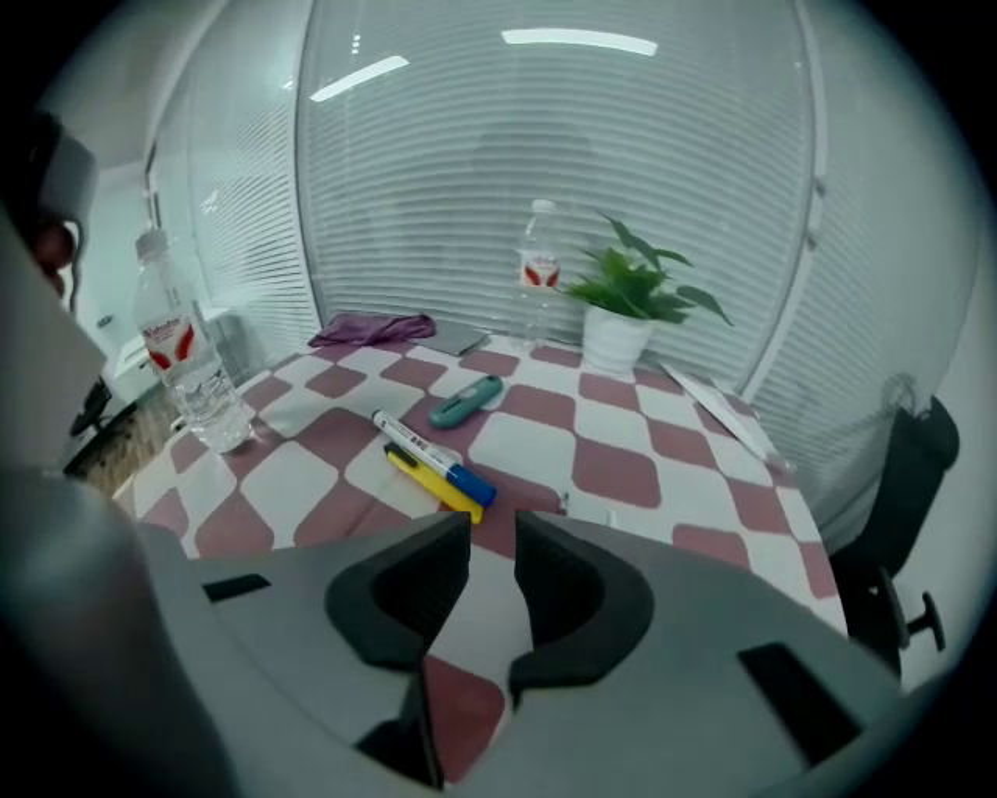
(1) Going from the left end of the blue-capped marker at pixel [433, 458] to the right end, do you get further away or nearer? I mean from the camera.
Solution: Nearer.
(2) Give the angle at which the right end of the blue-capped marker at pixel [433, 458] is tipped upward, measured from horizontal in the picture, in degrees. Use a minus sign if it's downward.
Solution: -36
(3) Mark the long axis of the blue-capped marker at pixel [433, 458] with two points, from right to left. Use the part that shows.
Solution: [493, 499] and [374, 413]
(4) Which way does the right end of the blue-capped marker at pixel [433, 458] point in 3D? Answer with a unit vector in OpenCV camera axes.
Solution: [0.83, 0.39, -0.41]
